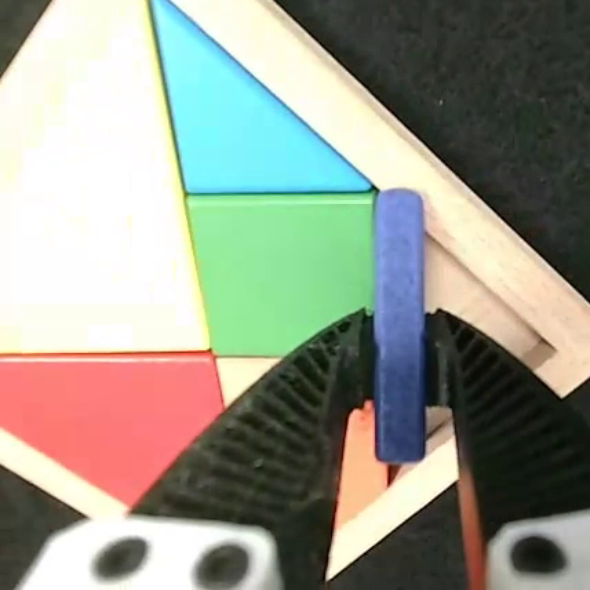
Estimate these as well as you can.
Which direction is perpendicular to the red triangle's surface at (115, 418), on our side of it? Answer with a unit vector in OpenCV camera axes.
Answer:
(-0.18, 0.47, -0.87)
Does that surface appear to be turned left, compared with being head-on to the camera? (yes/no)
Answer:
Yes
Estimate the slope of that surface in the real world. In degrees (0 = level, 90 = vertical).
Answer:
1°
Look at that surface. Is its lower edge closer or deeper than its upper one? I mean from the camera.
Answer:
Deeper
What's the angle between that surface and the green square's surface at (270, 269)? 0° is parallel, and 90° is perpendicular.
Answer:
1°
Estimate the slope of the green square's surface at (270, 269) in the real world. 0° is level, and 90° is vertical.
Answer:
1°
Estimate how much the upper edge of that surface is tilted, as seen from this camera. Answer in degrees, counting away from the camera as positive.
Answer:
-26
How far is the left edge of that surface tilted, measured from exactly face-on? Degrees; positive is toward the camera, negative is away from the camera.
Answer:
-13
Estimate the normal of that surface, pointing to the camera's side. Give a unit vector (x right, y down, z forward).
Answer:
(-0.16, 0.46, -0.87)
